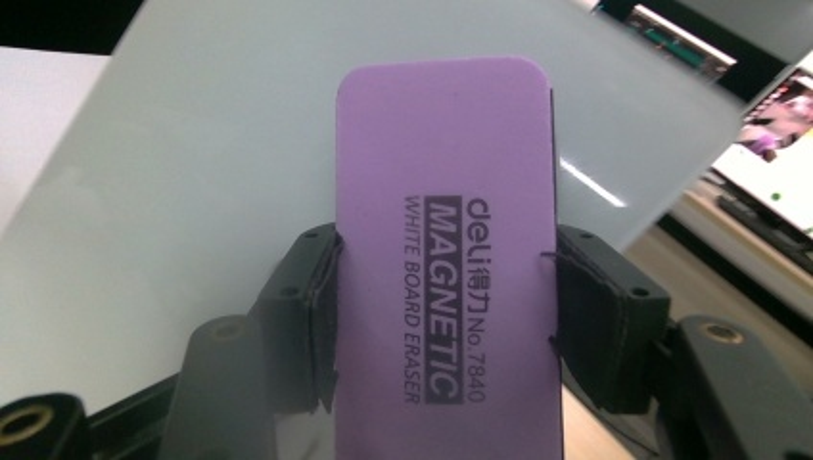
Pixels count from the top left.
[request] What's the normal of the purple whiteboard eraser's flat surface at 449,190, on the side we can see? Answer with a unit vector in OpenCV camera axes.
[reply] [-0.11, -0.12, -0.99]
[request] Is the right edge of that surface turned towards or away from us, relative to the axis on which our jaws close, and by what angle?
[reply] 7° towards
